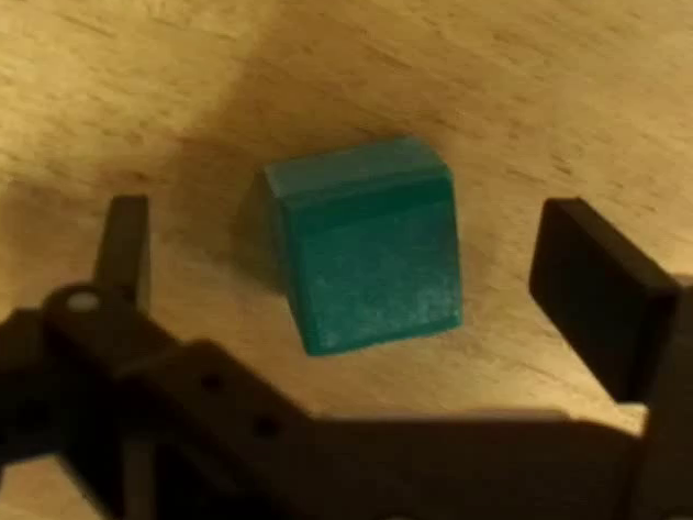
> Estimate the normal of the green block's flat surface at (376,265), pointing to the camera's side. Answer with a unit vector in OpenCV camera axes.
[0.23, 0.42, -0.88]
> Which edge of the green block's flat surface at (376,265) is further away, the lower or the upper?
The lower edge.
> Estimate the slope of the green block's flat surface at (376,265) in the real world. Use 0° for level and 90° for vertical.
1 deg.
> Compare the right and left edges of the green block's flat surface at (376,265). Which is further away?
The right edge.
